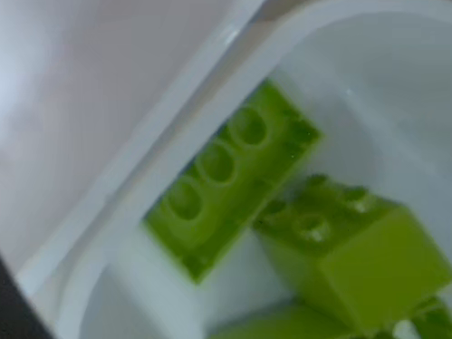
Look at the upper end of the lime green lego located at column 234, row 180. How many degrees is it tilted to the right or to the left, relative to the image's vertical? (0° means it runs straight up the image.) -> 39 degrees right
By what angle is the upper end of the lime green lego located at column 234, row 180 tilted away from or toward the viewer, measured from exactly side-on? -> 9 degrees away
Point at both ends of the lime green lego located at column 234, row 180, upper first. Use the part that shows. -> column 296, row 102 and column 171, row 258
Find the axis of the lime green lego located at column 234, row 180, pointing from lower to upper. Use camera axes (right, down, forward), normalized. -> (0.63, -0.76, 0.17)
